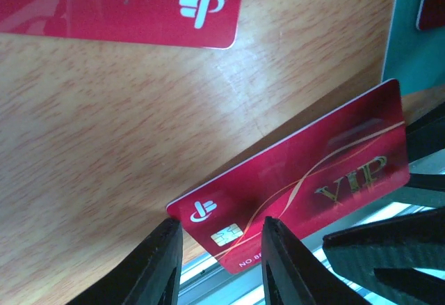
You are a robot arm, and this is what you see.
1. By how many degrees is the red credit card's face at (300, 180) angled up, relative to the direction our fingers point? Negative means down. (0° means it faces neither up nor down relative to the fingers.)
-1
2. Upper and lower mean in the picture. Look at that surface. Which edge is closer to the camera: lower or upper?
Upper.
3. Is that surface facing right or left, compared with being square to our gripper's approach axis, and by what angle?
Right by 14 degrees.
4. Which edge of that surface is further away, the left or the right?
Right.
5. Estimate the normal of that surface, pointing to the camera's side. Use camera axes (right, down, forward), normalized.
(0.23, 0.49, -0.84)
